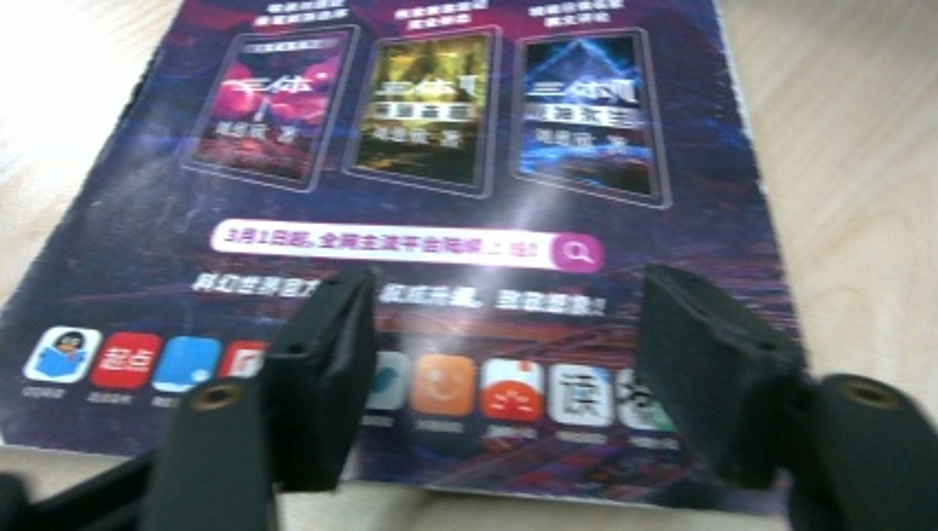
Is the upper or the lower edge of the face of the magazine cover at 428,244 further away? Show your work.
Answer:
Normal (right, down, forward): [-0.05, -0.44, -0.89]
Result: The upper edge
